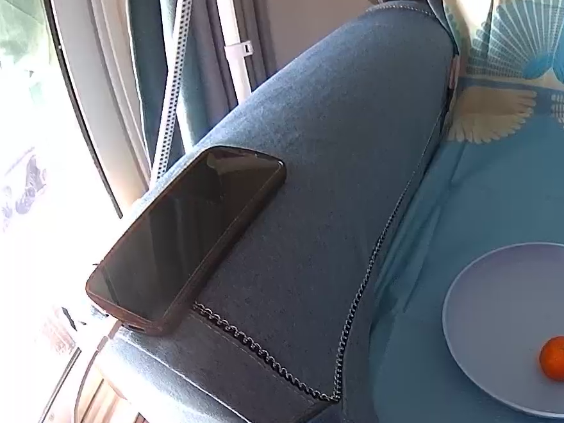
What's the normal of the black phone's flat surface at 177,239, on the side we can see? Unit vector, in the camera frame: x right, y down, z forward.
x=-0.05, y=-0.74, z=-0.67
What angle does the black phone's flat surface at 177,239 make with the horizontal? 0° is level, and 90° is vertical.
13°.
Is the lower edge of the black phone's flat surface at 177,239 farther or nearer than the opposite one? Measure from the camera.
Nearer.
